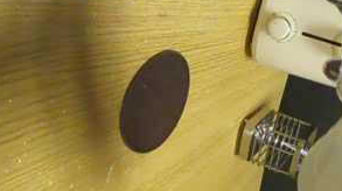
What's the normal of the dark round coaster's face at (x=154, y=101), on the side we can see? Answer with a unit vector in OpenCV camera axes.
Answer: [0.81, 0.29, -0.51]
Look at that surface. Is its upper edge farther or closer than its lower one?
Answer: closer
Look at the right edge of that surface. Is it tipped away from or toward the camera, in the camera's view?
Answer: away
